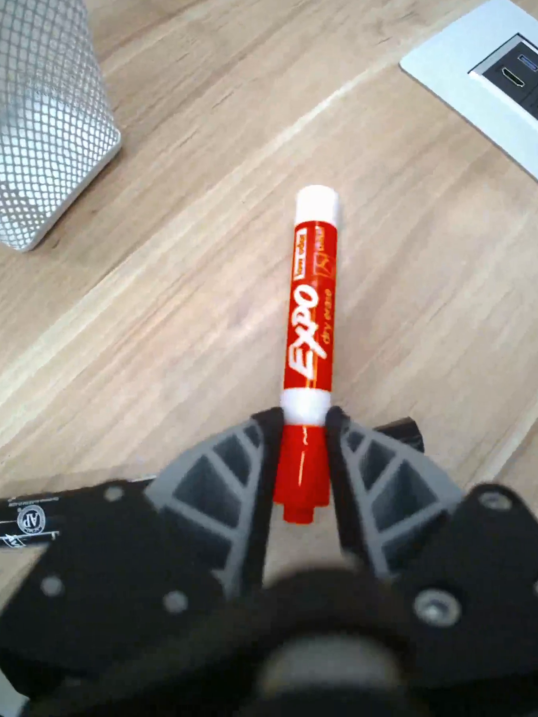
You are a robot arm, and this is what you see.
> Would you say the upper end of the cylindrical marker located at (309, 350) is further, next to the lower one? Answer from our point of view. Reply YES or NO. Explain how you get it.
Ends: upper (320, 185); lower (298, 523)
Axis, lower to upper (right, down, forward): (0.09, -0.98, 0.17)
Result: YES
